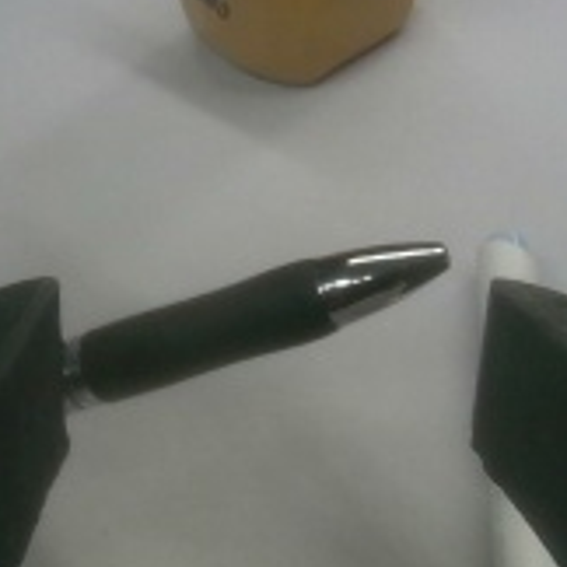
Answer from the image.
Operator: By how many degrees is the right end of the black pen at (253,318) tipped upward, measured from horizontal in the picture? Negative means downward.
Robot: 19
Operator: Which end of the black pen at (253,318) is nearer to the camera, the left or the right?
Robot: The right end.
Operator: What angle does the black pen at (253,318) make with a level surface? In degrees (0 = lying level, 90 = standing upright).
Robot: 12°.
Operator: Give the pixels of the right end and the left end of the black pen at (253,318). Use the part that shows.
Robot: (447,253) and (63,382)
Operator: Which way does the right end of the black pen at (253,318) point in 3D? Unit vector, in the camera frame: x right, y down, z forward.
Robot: x=0.92, y=-0.32, z=-0.23
